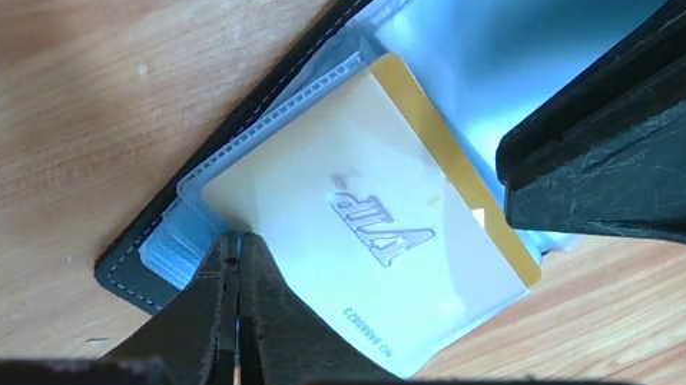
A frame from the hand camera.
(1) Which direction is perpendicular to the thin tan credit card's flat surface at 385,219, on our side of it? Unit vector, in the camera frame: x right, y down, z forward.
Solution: x=0.22, y=0.43, z=-0.88
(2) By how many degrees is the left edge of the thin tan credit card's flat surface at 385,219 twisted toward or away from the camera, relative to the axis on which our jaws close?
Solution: 4 deg toward the camera
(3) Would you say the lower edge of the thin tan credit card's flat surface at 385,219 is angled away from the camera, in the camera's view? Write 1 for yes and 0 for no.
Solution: 1
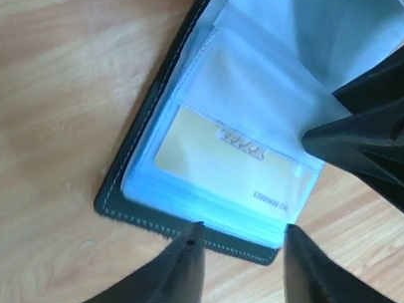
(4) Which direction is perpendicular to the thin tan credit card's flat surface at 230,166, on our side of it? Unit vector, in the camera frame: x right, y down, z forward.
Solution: x=0.43, y=0.27, z=-0.86
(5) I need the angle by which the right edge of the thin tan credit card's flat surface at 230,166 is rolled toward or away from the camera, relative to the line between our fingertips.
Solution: 31 deg away from the camera
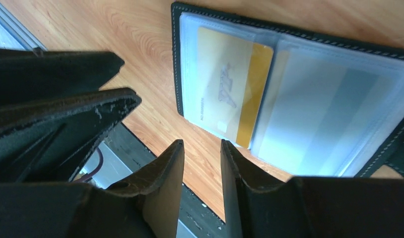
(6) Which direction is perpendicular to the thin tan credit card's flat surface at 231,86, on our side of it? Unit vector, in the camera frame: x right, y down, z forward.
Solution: x=-0.61, y=0.50, z=-0.61
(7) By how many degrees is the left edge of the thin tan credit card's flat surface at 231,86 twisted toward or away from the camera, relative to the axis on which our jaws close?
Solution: 38 deg away from the camera
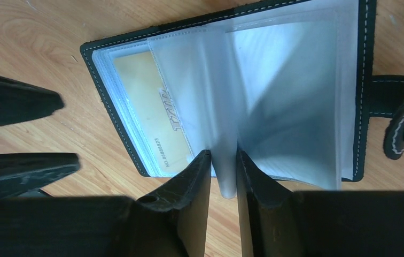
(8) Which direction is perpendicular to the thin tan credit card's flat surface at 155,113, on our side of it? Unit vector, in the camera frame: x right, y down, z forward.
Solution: x=-0.32, y=0.51, z=-0.80
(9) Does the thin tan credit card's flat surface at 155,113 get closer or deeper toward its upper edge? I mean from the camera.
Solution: Closer
